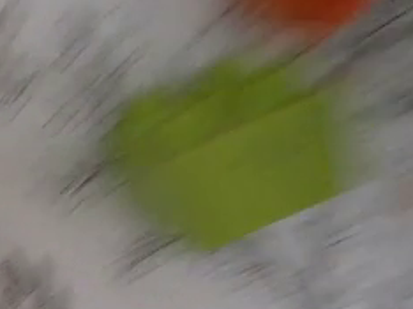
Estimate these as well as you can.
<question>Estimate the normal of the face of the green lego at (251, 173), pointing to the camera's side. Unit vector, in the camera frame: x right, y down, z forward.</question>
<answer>(0.48, 0.15, -0.86)</answer>
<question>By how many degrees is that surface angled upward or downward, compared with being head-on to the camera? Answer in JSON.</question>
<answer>{"direction": "down", "degrees": 12}</answer>
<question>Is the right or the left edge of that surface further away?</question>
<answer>Right.</answer>
